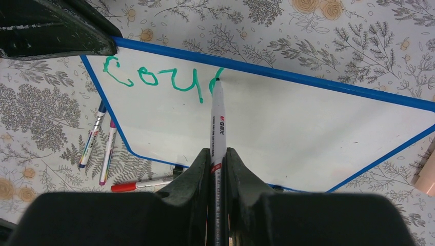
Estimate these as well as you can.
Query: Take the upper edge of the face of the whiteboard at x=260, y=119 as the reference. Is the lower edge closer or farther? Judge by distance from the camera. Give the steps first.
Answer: Normal (right, down, forward): [-0.19, 0.80, -0.57]
Result: Farther.
